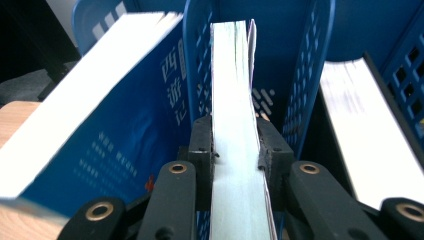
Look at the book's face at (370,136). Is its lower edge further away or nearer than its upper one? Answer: nearer
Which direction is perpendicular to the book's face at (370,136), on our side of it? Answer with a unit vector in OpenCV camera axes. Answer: (-0.14, -0.63, -0.76)
